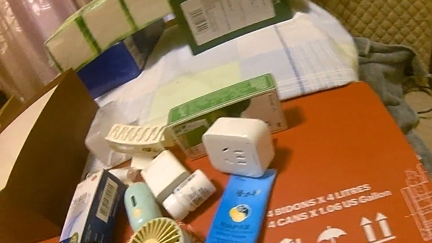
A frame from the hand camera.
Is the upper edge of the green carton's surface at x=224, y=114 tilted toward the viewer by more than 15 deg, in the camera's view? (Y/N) Y
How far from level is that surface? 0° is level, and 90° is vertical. 86 deg.
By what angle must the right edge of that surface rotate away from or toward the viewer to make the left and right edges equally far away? Turn it 3 deg toward the viewer.
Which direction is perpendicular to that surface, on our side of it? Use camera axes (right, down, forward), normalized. [0.03, 0.58, -0.81]
